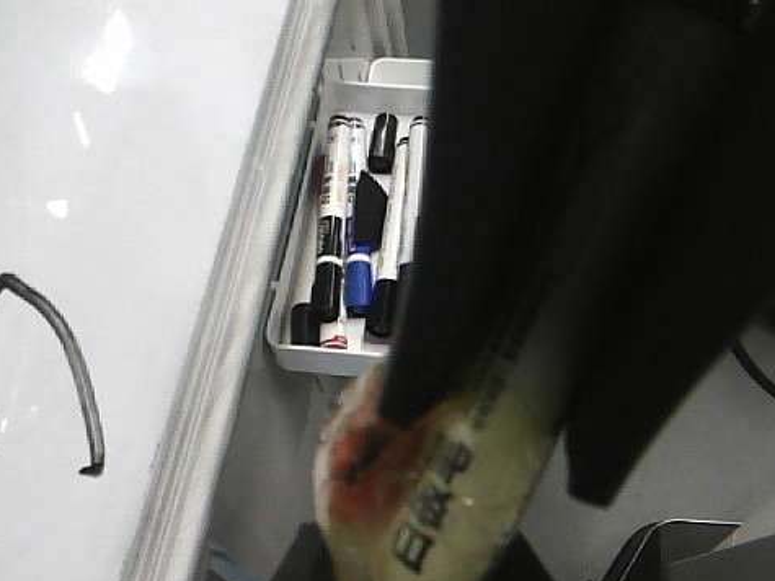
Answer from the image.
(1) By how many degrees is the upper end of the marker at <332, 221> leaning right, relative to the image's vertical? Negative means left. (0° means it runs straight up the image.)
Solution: 5
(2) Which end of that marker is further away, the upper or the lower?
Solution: The upper end.
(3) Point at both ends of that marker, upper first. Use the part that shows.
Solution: <340, 116> and <324, 322>
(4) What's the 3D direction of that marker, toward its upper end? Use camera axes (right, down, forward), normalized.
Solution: (0.03, -0.84, 0.55)
